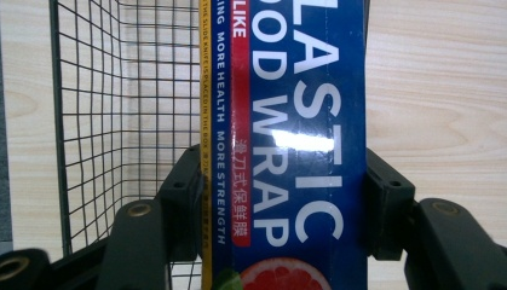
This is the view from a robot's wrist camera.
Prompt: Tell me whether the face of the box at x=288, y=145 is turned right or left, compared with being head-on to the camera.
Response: Right.

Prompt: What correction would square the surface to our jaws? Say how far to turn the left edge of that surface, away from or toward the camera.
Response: Turn it 7° away from the camera.

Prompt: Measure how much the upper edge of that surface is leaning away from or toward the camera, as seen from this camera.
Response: 3° away from the camera.

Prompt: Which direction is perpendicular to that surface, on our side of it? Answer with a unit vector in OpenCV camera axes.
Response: (0.13, -0.05, -0.99)

